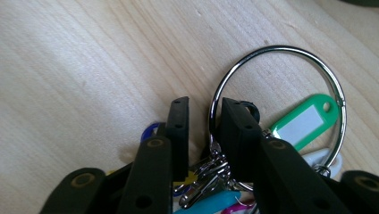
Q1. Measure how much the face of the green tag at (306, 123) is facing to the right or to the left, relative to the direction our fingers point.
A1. right by 5°

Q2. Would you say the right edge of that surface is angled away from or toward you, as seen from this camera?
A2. away

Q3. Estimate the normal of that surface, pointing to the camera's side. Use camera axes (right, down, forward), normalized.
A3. [0.10, 0.07, -0.99]

